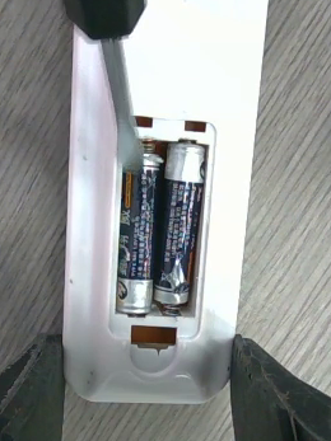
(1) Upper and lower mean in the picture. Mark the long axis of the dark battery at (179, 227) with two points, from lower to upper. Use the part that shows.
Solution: (171, 309) and (188, 142)
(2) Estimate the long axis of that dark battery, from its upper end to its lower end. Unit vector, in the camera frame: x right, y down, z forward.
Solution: (-0.10, 0.99, 0.10)
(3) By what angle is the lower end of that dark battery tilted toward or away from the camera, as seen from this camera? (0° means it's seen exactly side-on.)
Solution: Away from the camera by 7 degrees.
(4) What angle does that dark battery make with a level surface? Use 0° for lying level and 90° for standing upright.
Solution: 2 degrees.
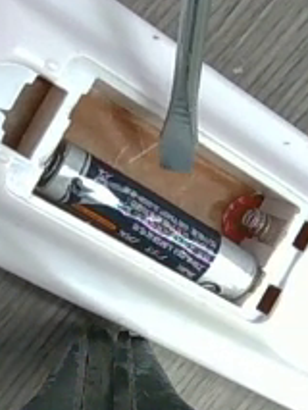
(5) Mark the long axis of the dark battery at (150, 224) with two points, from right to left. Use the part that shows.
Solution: (253, 286) and (47, 163)
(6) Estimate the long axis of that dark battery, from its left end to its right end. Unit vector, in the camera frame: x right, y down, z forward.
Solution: (0.80, 0.49, 0.35)
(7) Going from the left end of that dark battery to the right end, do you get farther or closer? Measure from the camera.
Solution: Farther.
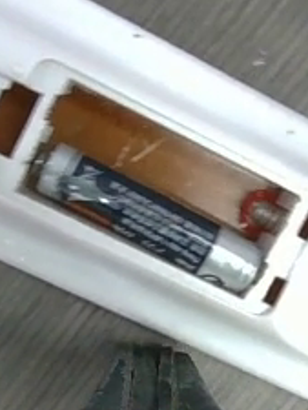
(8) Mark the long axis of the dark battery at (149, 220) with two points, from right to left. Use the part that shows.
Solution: (256, 279) and (40, 160)
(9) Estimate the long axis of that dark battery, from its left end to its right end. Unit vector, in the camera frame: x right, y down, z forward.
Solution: (0.87, 0.48, 0.05)
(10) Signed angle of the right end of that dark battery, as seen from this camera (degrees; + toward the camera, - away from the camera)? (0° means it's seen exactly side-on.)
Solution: -3
